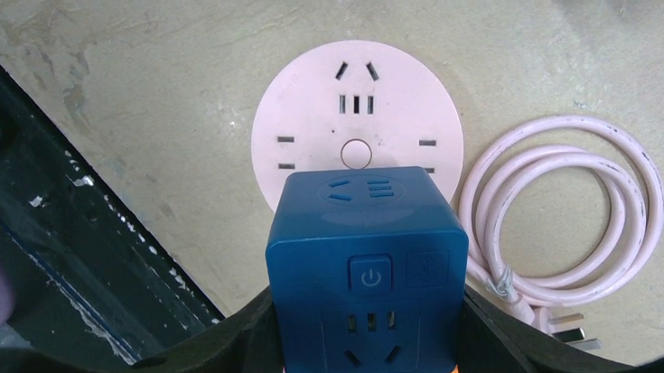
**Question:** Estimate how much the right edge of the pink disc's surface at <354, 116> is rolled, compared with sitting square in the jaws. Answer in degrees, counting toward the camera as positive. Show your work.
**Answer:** Normal (right, down, forward): x=-0.15, y=0.20, z=-0.97
Line between the fingertips: x=0.99, y=0.00, z=-0.11
Result: 2

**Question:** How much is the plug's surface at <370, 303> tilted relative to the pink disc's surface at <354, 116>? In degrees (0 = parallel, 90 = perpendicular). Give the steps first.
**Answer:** Normal (right, down, forward): x=-0.03, y=0.28, z=-0.96
Other normal: x=-0.15, y=0.20, z=-0.97
Result: 8 degrees

